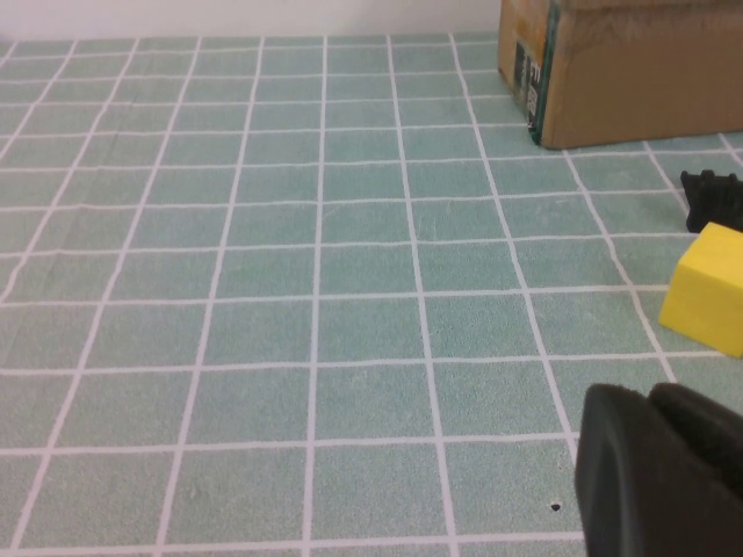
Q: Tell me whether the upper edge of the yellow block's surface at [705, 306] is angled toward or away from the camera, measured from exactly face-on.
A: toward the camera
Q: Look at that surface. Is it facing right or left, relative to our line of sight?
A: left
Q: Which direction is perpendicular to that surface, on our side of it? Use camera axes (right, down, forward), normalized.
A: x=-0.65, y=0.54, z=-0.53
